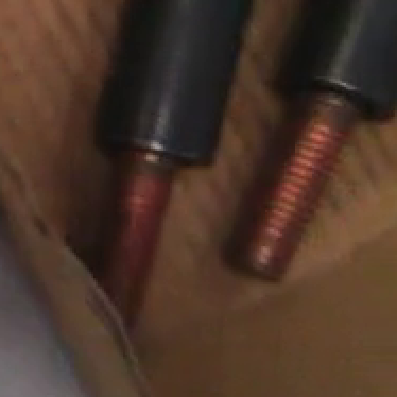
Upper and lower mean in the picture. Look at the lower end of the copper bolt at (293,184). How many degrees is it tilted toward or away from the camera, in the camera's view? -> Toward by 2 deg.
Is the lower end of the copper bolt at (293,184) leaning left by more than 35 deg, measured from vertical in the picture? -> Nope.
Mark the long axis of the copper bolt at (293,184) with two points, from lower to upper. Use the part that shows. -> (251,273) and (335,93)
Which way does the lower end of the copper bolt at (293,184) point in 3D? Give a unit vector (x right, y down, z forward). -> [-0.40, 0.92, 0.00]
